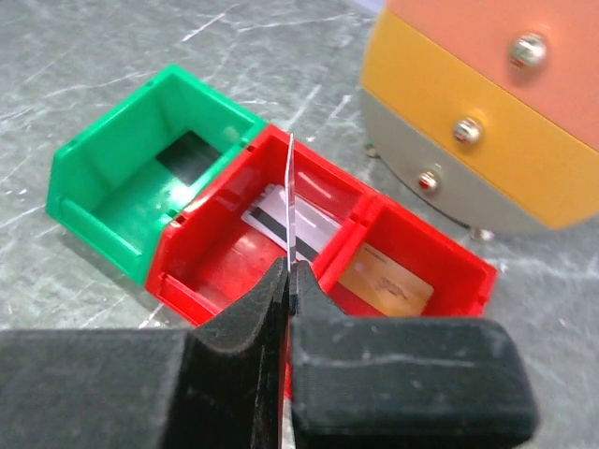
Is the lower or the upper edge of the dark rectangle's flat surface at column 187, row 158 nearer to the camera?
lower

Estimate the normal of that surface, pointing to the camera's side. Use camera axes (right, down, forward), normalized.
[0.09, -0.38, -0.92]

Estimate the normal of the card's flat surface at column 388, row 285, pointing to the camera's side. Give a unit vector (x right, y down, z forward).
[0.00, -0.32, -0.95]

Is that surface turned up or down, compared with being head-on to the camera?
up

